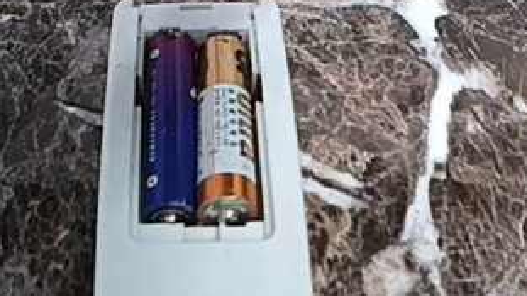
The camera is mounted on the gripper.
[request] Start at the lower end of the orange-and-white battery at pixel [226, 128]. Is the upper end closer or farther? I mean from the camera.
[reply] farther
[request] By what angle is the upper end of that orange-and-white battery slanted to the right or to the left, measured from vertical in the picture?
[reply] to the left by 1 degree
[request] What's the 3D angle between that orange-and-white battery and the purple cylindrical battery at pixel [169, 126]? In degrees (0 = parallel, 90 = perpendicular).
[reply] 2 degrees
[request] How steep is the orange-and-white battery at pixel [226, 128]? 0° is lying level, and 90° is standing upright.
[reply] 1 degree
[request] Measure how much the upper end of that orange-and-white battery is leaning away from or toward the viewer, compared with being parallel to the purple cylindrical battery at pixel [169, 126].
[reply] away from the viewer by 1 degree
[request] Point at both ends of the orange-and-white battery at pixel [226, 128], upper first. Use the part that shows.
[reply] [224, 34] and [227, 222]
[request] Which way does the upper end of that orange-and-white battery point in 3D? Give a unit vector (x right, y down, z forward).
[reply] (-0.04, -0.82, 0.58)
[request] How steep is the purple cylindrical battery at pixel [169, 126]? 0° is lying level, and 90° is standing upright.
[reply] 0 degrees
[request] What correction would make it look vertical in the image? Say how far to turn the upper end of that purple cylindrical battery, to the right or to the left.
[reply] 0 degrees
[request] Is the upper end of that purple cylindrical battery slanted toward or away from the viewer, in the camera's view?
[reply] away from the viewer
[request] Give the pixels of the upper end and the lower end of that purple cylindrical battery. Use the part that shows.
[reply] [169, 31] and [169, 222]
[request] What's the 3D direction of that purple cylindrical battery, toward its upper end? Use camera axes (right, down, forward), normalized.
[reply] (-0.07, -0.82, 0.56)
